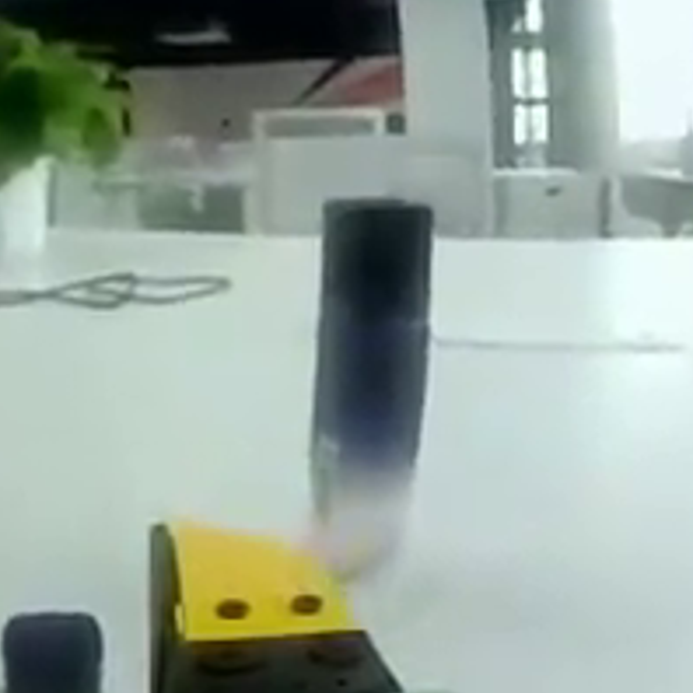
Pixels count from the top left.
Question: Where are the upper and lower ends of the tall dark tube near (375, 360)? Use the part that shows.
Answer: (380, 200) and (359, 518)

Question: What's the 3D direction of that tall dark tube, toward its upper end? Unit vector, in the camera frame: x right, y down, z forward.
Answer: x=0.03, y=-0.97, z=-0.23

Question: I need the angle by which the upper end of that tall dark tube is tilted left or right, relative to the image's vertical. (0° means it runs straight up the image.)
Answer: 4° right

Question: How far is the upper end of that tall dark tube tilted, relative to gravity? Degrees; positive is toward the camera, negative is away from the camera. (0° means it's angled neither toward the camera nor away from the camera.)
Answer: -4

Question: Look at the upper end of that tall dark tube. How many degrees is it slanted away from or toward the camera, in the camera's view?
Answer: 15° toward the camera

